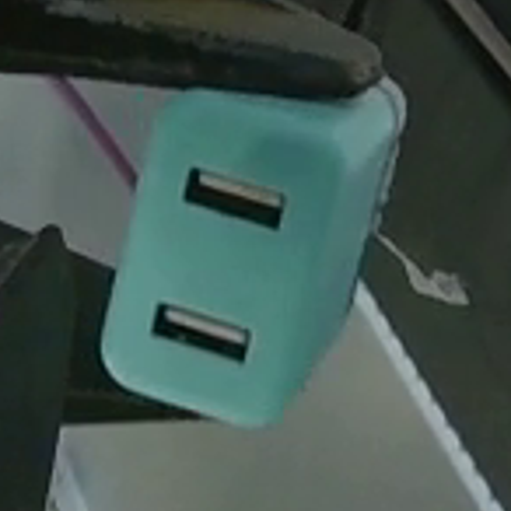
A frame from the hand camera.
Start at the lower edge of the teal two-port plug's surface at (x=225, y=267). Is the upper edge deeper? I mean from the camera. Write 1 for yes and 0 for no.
0
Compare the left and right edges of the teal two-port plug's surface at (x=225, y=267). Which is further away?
Left.
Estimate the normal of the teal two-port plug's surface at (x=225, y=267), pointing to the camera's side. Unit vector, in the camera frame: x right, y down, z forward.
x=-0.26, y=0.25, z=-0.93
